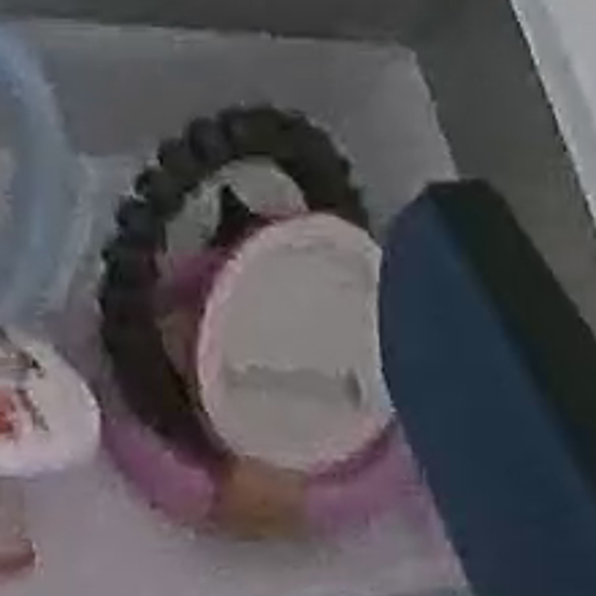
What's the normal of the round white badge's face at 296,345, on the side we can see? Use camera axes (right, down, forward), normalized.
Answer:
(0.57, 0.03, -0.82)
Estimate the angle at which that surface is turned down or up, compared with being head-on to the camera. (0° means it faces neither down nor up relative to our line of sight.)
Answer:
4 deg down
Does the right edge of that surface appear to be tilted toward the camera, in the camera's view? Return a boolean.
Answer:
false
